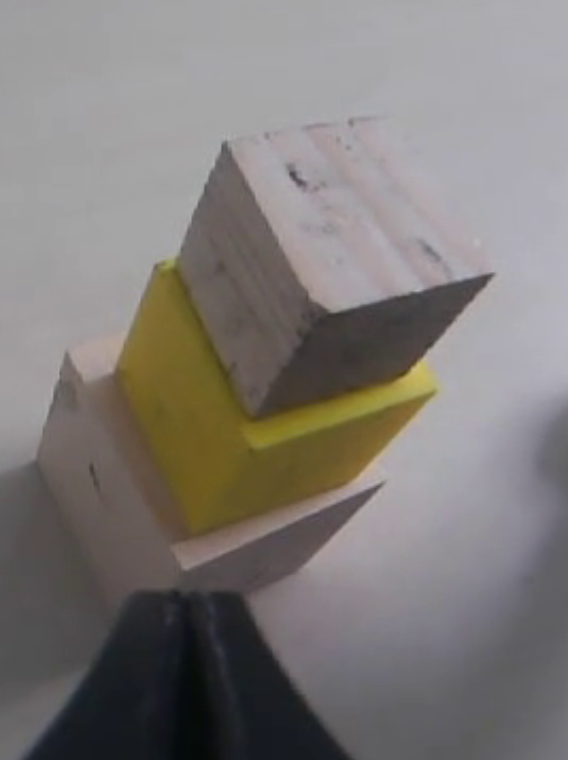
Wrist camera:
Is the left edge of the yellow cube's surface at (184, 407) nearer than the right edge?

no

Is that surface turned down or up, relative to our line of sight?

down

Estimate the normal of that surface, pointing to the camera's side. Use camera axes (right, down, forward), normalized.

x=-0.82, y=0.27, z=-0.51

